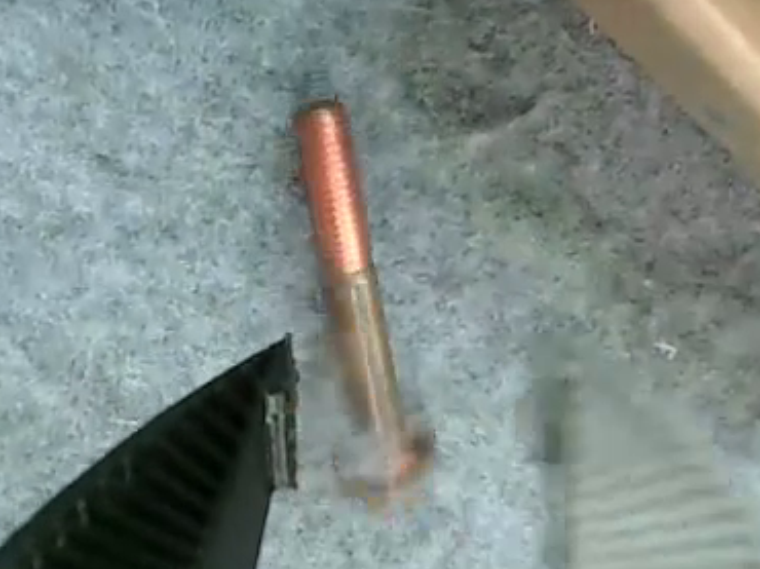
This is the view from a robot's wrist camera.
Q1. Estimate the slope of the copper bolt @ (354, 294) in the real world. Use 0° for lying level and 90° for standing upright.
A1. 5°.

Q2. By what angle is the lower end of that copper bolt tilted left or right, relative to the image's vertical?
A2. 12° right.

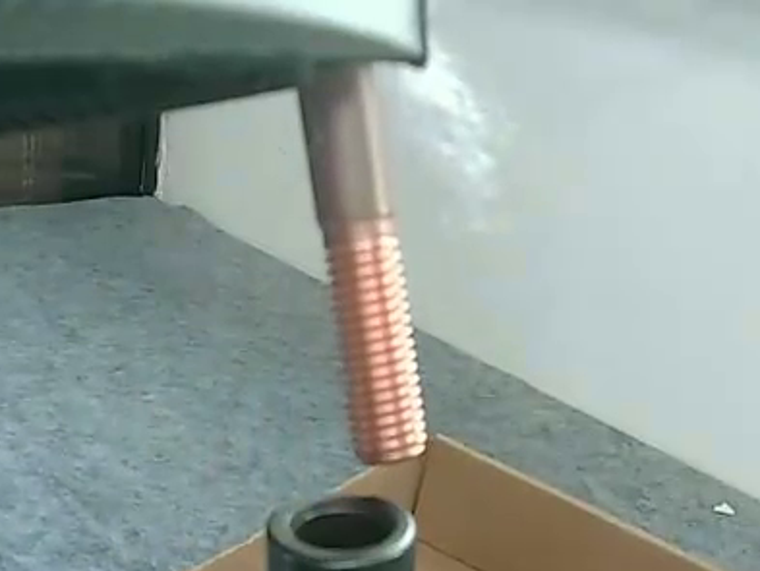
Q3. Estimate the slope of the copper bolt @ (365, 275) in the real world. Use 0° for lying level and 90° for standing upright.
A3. 61°.

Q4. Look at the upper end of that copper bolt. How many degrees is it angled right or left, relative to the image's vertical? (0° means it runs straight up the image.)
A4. 9° left.

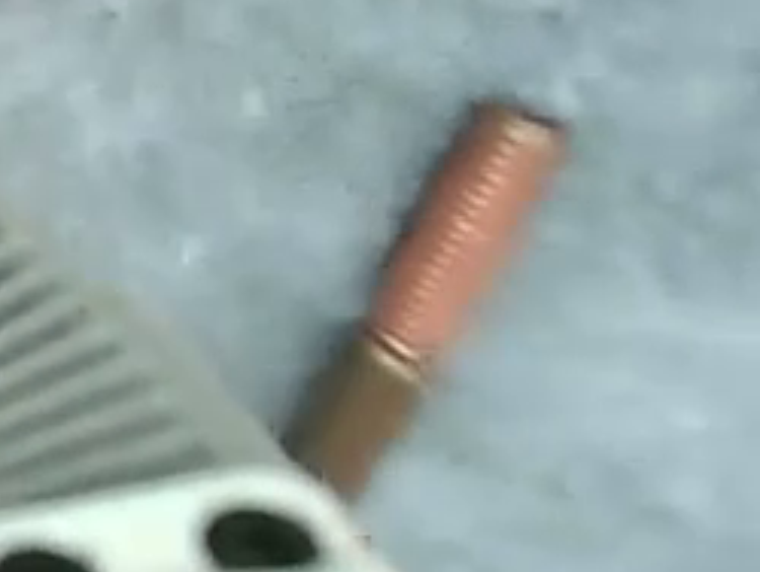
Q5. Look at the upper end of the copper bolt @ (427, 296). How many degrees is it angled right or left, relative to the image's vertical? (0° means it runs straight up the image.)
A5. 29° right.

